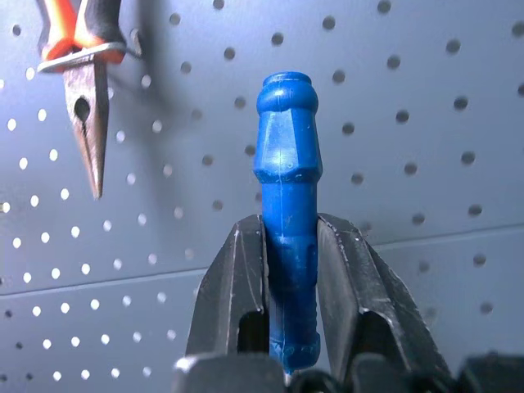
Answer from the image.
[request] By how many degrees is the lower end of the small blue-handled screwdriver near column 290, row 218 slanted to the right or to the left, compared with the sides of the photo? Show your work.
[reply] Ends: lower column 294, row 373; upper column 285, row 72
Result: Right by 2 degrees
